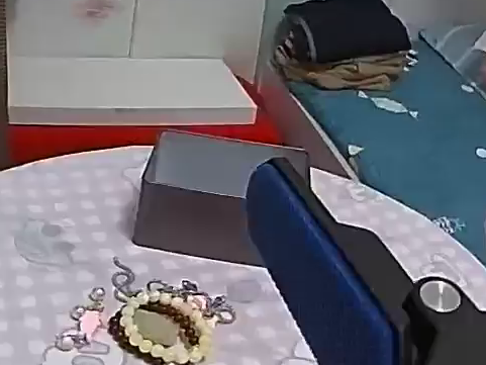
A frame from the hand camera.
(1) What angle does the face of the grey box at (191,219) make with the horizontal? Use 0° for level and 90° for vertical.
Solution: 89°.
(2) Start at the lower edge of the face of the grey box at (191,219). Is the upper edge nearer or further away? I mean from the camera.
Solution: Nearer.
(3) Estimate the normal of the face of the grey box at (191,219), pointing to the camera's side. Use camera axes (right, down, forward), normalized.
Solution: x=-0.06, y=0.52, z=-0.85
